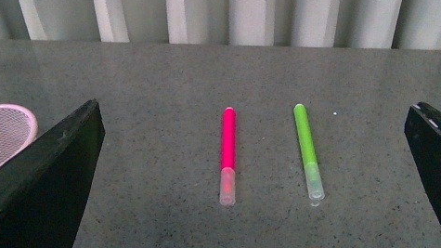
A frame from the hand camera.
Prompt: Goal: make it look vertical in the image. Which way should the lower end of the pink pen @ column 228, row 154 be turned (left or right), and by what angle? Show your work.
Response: Ends: lower column 227, row 205; upper column 229, row 107
Result: turn it right by 2 degrees

